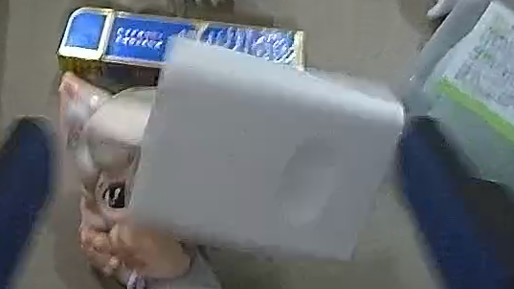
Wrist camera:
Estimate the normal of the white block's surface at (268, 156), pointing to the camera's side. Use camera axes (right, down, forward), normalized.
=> x=0.11, y=0.12, z=-0.99
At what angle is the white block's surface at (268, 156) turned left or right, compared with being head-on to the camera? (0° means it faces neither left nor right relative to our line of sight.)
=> 8° right
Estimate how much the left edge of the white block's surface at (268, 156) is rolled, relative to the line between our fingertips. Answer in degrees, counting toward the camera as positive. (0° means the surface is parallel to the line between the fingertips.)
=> 2
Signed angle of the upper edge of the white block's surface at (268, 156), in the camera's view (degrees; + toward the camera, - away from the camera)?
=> 8
